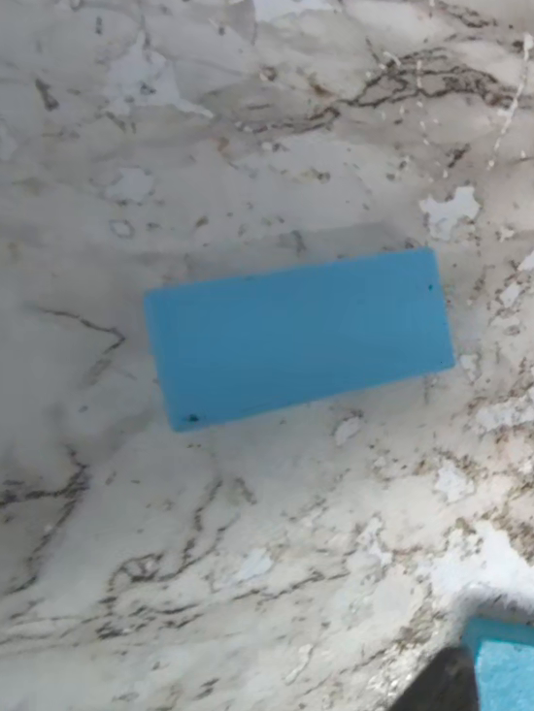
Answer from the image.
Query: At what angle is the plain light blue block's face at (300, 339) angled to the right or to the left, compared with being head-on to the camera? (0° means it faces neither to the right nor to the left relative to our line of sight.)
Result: 1 degree to the left
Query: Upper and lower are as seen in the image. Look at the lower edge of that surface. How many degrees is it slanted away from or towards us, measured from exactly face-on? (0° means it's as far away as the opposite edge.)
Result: 1 degree away from us
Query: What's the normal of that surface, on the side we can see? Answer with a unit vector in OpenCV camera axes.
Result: (-0.06, 0.03, -1.00)
